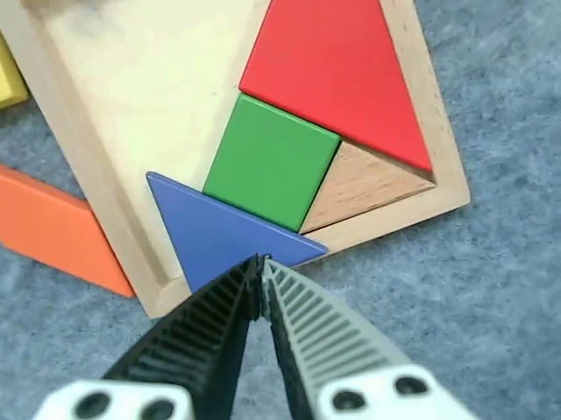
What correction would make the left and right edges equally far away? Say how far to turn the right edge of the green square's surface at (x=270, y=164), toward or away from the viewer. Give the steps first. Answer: Normal (right, down, forward): [-0.05, 0.21, -0.98]
Result: Turn it away from the viewer by 4 degrees
